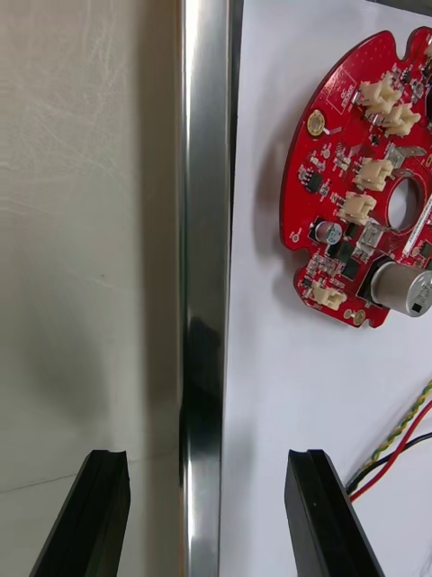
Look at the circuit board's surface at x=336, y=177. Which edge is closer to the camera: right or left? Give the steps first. Normal (right, down, forward): [0.35, 0.26, -0.90]
Result: Left
